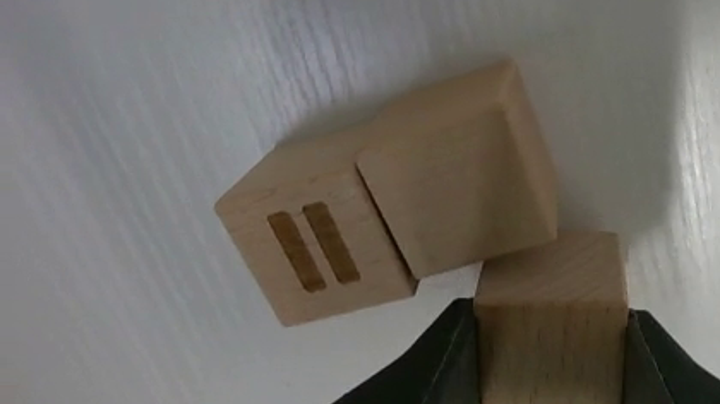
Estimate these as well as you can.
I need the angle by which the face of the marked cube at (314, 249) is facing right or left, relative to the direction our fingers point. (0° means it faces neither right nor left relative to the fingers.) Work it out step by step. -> Normal (right, down, forward): [-0.27, 0.42, -0.86]
Fingers: [0.18, -0.73, 0.66]
Result: left by 1°
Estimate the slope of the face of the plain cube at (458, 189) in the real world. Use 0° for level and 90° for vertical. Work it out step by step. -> Normal (right, down, forward): [-0.22, 0.44, -0.87]
Up: [-0.26, 0.44, -0.86]
Result: 2°
